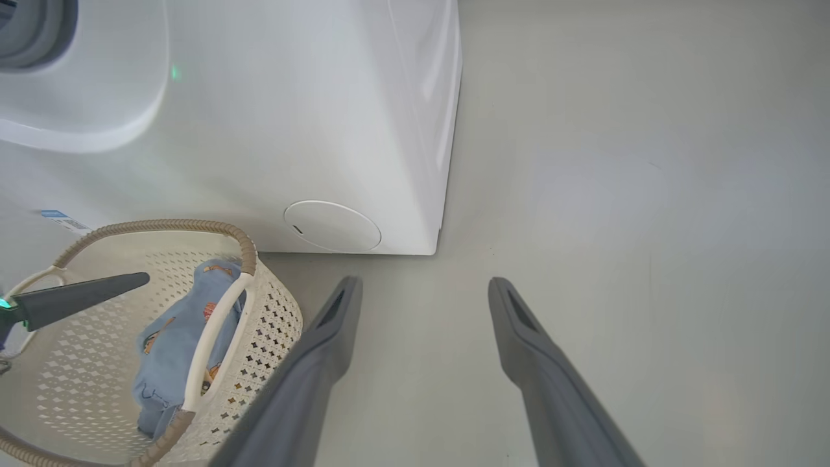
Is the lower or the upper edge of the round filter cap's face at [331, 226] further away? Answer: lower
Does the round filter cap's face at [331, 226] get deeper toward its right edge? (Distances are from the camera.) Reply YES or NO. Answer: NO
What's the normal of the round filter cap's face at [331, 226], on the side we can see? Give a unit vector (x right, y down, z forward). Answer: [-0.14, 0.85, -0.51]
